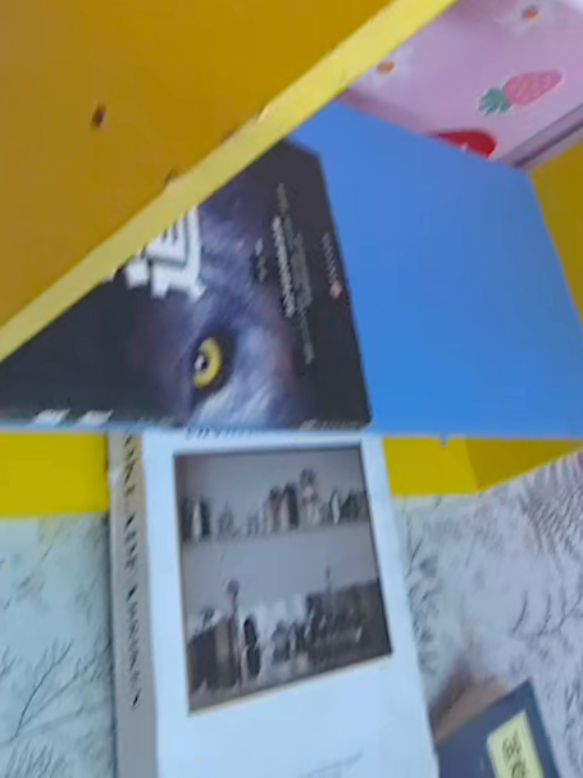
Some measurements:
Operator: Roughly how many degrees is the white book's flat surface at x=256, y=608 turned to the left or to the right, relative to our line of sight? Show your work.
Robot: Normal (right, down, forward): (0.65, -0.24, -0.73)
Result: 39 degrees right
